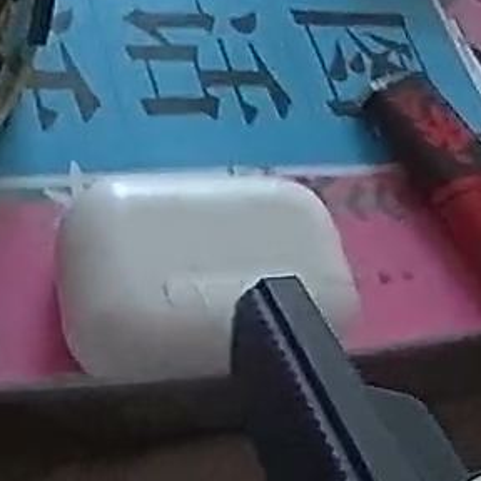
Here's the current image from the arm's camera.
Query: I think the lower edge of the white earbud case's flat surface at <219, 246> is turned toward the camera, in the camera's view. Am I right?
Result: yes
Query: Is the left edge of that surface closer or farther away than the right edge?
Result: closer
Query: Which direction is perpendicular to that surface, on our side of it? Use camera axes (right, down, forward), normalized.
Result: [0.32, -0.56, -0.76]
